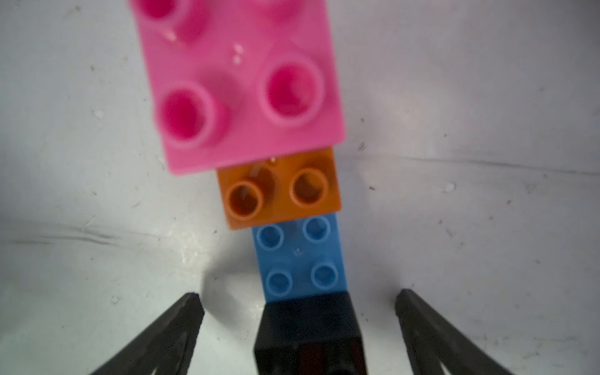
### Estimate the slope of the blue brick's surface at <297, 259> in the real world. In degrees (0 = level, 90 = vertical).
1 degree

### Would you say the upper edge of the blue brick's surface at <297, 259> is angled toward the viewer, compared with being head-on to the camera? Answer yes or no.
Yes

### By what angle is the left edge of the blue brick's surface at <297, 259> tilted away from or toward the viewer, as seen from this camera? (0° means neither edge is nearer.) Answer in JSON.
{"direction": "away", "degrees": 1}

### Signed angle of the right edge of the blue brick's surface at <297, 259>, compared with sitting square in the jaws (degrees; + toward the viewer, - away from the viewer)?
1

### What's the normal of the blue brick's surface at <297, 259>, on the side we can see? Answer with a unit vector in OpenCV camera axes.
[-0.01, 0.14, -0.99]

